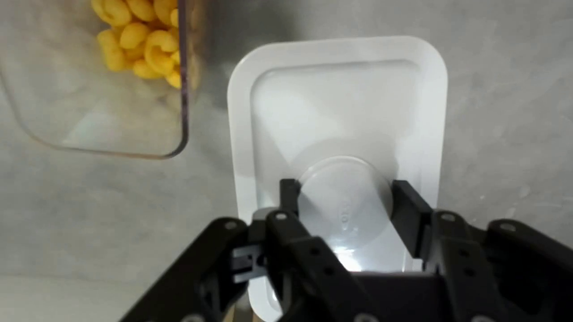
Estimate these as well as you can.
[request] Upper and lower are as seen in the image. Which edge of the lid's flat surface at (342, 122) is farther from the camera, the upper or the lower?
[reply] Lower
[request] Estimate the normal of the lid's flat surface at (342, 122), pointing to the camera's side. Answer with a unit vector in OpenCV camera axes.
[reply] (0.05, 0.32, -0.94)
